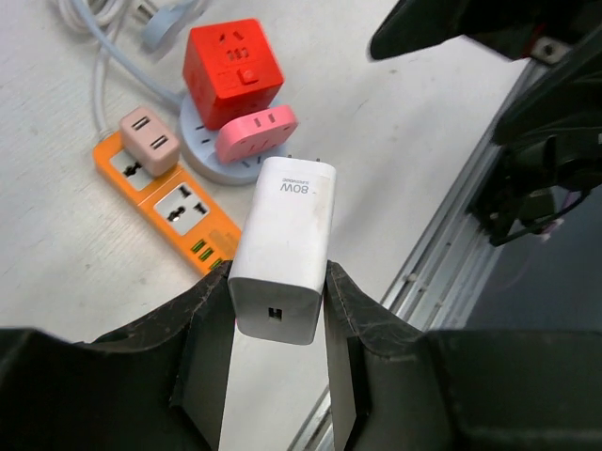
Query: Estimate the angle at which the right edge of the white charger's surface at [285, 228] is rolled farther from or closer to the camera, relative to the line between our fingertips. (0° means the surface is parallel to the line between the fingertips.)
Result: 2 deg farther from the camera
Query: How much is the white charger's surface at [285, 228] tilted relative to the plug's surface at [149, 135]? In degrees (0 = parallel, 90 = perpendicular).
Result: 31 deg
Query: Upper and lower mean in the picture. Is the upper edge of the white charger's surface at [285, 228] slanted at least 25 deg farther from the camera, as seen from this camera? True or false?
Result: True
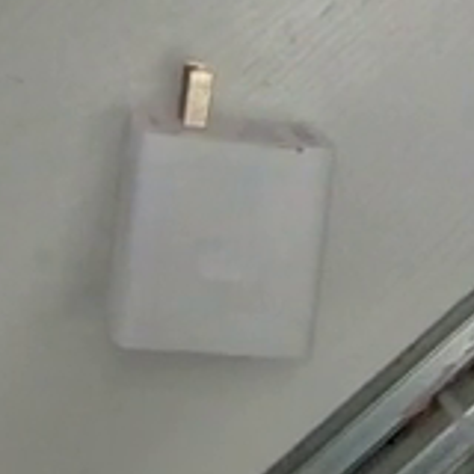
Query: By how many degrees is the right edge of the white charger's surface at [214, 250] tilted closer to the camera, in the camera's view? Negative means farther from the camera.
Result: -8
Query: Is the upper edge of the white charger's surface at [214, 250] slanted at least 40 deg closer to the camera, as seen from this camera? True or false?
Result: False
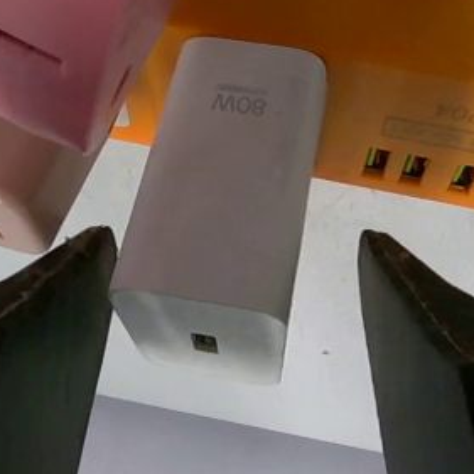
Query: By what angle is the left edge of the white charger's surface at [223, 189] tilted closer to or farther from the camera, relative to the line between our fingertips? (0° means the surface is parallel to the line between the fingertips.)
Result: 2 deg farther from the camera
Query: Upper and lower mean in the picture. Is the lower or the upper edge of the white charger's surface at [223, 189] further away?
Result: The upper edge
